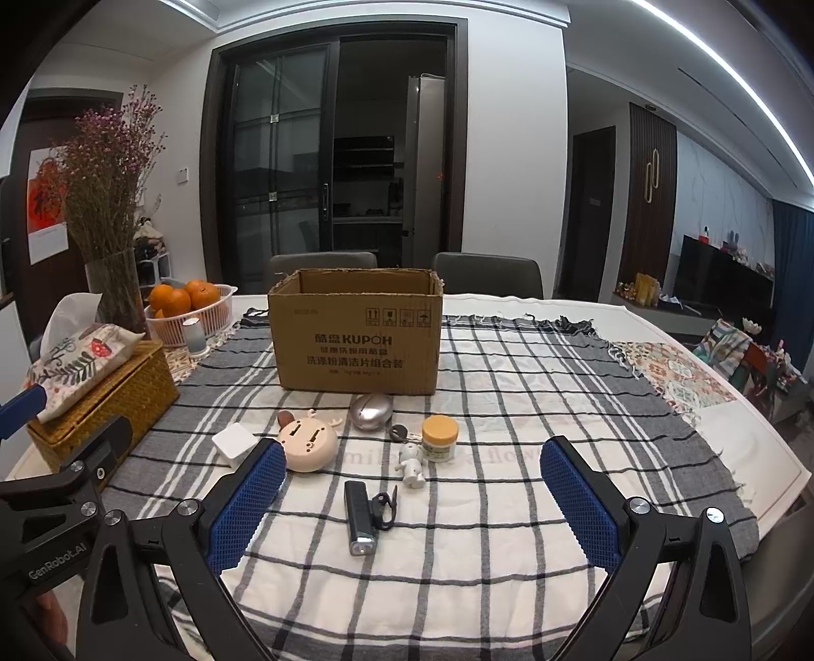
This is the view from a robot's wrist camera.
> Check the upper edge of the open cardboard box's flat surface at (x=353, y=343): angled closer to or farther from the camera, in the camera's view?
Closer to the camera
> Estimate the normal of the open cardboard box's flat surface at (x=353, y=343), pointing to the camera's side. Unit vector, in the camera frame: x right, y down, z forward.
(-0.02, 0.42, -0.91)
